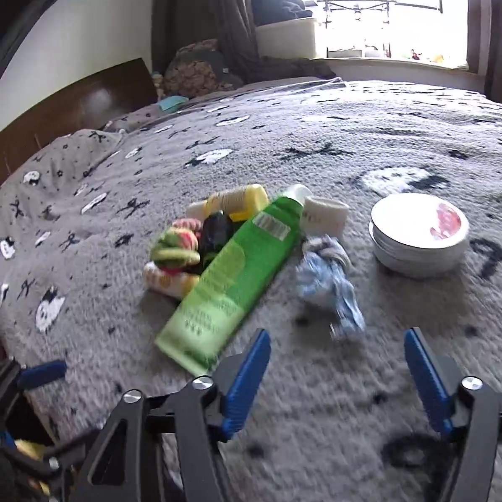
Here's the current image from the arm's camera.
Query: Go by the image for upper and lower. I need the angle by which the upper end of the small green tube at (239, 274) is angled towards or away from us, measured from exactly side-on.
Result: 26 degrees away
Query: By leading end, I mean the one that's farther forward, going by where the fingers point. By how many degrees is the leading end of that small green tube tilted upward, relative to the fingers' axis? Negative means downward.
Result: 37
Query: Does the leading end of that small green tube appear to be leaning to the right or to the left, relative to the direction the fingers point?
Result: Right
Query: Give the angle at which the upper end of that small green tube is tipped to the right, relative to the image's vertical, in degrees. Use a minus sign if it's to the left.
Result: 37
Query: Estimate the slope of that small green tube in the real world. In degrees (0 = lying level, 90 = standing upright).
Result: 3 degrees
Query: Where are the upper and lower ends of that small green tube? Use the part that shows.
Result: (309, 190) and (177, 363)
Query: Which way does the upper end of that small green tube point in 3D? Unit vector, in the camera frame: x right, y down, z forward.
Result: x=0.57, y=-0.69, z=0.45
